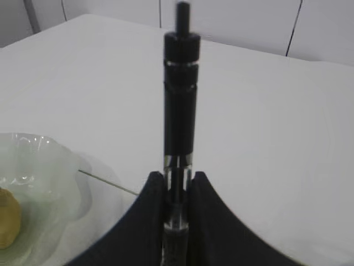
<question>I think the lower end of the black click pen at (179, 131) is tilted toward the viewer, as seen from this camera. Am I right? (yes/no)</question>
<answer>No.</answer>
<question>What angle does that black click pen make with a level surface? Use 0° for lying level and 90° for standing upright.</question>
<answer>78°.</answer>
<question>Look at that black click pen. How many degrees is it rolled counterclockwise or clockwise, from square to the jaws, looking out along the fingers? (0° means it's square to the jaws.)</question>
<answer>1° CW.</answer>
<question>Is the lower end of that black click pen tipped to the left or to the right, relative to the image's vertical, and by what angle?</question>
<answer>2° left.</answer>
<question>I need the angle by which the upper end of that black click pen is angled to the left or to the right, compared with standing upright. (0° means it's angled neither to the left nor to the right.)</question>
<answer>0°.</answer>
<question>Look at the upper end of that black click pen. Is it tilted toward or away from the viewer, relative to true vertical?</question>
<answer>Away.</answer>
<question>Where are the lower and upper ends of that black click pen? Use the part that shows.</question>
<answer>(174, 265) and (184, 1)</answer>
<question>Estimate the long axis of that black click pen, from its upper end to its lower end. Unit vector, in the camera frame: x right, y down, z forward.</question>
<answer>x=-0.03, y=0.88, z=0.48</answer>
